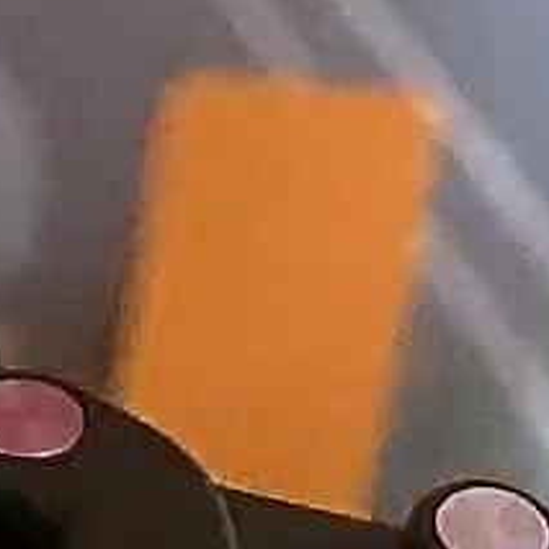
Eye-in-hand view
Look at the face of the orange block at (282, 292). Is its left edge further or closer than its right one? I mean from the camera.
Closer
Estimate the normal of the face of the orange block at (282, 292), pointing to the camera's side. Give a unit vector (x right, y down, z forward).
x=0.32, y=0.00, z=-0.95
